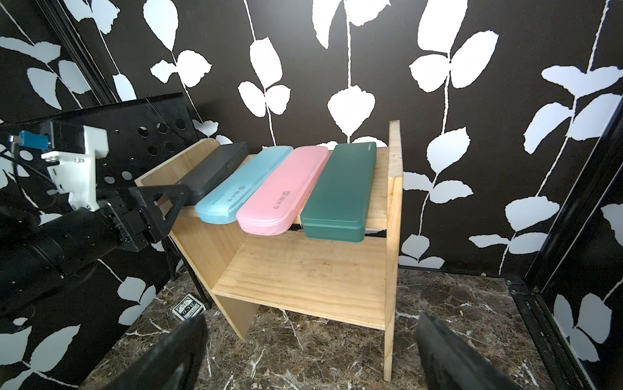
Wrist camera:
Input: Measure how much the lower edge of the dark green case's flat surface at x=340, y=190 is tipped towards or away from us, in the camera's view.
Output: 58 degrees towards
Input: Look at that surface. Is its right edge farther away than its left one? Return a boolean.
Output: false
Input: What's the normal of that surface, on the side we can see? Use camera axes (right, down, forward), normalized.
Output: [-0.17, -0.83, -0.53]
